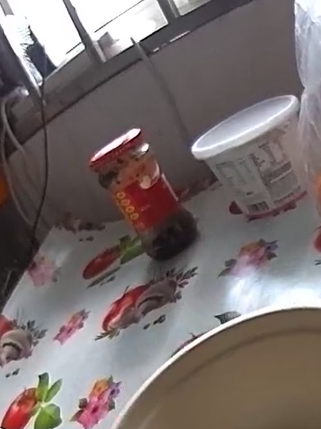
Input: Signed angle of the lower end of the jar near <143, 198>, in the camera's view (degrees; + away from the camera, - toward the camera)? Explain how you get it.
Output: Ends: lower <177, 255>; upper <112, 141>
Axis, upper to lower (right, down, forward): (0.51, 0.82, 0.27)
Result: 14
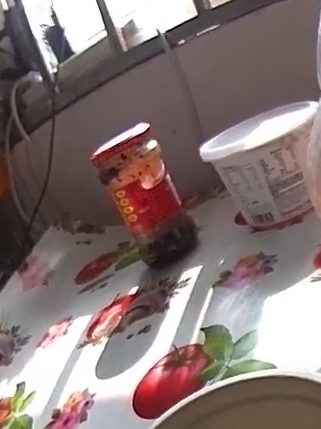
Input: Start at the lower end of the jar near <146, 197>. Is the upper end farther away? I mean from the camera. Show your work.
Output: Ends: upper <117, 135>; lower <178, 259>
Axis, lower to upper (right, down, forward): (-0.47, -0.85, -0.23)
Result: No
